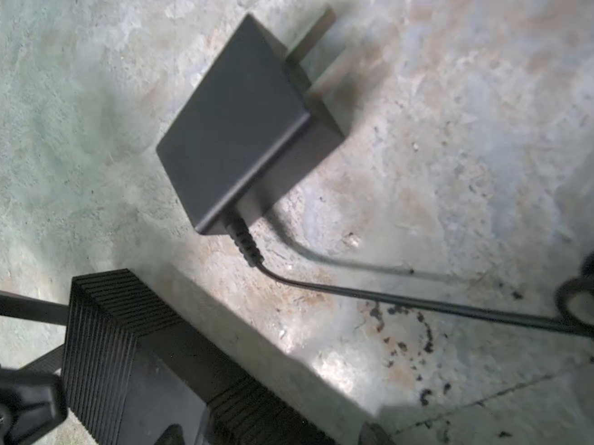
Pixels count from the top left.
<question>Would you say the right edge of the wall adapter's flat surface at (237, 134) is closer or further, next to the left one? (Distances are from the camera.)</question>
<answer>Closer</answer>
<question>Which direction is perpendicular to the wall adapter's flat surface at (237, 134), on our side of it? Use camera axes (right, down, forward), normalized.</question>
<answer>(-0.45, -0.01, -0.89)</answer>
